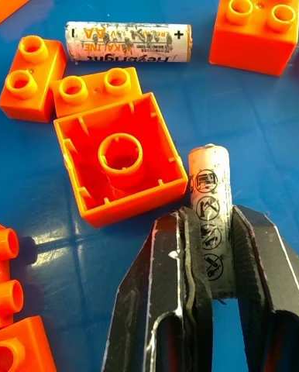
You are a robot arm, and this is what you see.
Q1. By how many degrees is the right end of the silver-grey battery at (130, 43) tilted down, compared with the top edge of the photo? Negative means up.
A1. 1

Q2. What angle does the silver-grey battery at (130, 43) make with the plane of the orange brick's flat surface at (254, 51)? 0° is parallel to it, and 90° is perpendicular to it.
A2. 13 degrees

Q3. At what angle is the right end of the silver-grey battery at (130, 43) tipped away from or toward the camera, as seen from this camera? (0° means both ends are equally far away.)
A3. 6 degrees toward the camera

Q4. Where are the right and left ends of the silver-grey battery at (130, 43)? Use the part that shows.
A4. (191, 44) and (65, 41)

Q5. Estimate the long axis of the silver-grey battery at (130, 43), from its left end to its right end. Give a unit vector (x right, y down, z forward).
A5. x=1.00, y=0.01, z=-0.04

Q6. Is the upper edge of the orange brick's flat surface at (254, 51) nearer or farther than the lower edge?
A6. nearer

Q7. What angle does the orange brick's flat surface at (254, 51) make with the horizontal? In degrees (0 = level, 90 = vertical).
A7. 87 degrees

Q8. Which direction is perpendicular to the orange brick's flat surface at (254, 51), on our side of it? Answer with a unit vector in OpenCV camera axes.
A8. x=-0.25, y=0.90, z=-0.36

